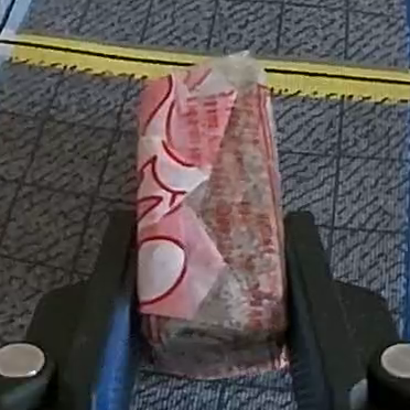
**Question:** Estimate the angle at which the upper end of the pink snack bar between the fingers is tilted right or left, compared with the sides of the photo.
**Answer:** 3° left

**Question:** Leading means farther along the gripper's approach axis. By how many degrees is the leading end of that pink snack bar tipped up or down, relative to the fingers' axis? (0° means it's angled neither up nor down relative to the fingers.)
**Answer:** 39° up

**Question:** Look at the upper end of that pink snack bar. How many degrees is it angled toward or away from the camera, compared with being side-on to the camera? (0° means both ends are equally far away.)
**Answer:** 24° away from the camera

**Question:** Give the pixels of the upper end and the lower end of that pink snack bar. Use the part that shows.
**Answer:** column 200, row 55 and column 216, row 377

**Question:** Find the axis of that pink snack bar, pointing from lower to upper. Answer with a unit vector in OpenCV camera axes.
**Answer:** (-0.04, -0.92, 0.40)

